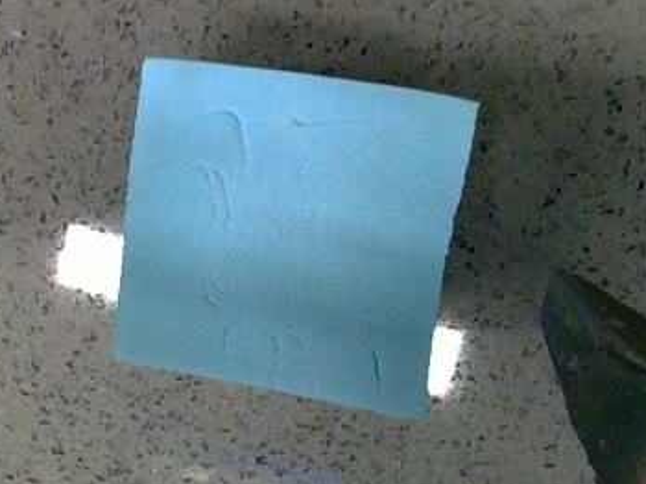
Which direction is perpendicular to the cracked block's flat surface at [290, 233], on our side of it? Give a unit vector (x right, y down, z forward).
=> [-0.02, 0.21, -0.98]
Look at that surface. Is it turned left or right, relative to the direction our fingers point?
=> Left
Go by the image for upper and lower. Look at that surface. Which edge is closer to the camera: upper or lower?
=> The upper edge
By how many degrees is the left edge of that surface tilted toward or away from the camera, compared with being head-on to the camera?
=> 4° away from the camera
